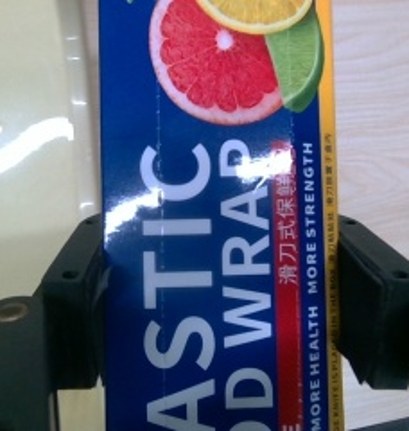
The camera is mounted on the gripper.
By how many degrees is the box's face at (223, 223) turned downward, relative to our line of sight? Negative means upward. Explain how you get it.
Normal (right, down, forward): x=0.12, y=-0.04, z=-0.99
Result: -1
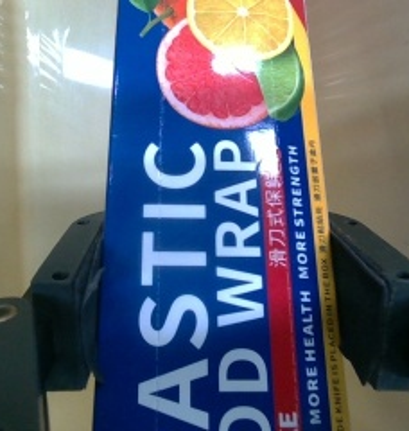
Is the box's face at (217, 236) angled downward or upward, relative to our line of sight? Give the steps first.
Normal (right, down, forward): x=0.12, y=-0.22, z=-0.97
Result: up
